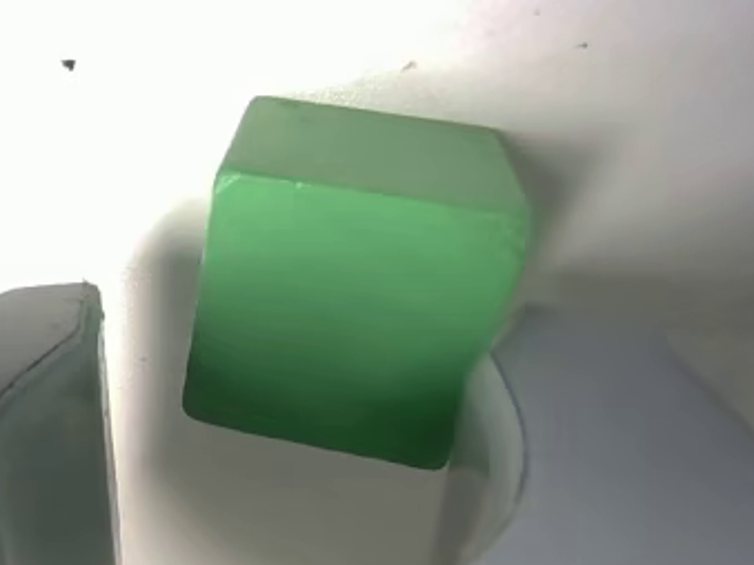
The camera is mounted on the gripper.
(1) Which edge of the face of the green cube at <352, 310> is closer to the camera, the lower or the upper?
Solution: The upper edge.
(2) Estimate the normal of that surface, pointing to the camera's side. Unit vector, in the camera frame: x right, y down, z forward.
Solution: (0.00, 0.30, -0.95)
